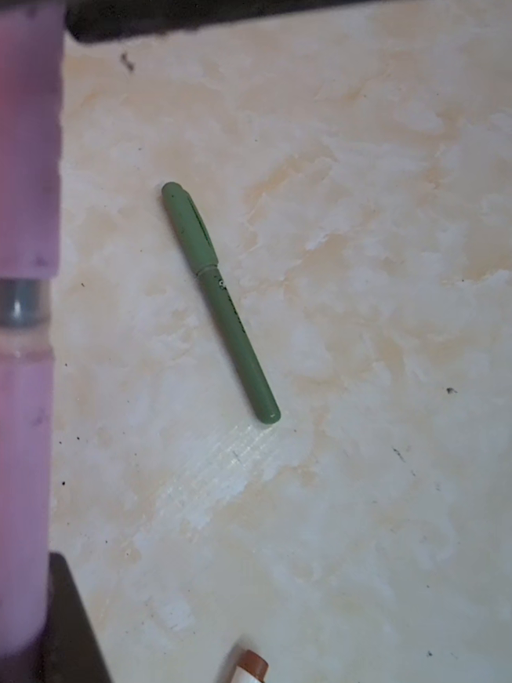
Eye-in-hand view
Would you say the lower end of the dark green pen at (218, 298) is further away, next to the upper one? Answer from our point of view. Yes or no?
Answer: no
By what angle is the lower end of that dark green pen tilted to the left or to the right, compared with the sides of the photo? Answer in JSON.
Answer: {"direction": "right", "degrees": 23}
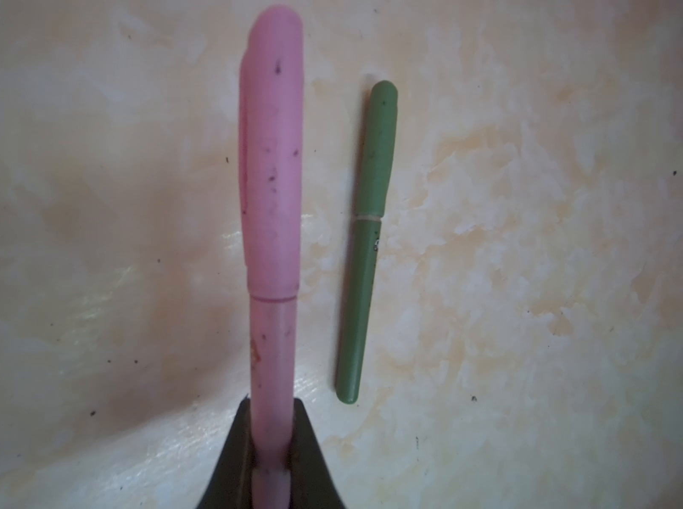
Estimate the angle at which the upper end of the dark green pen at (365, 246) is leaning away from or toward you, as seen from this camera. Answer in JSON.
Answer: {"direction": "away", "degrees": 3}
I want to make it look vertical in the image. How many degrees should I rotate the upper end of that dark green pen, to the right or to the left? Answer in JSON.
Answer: {"turn": "left", "degrees": 7}
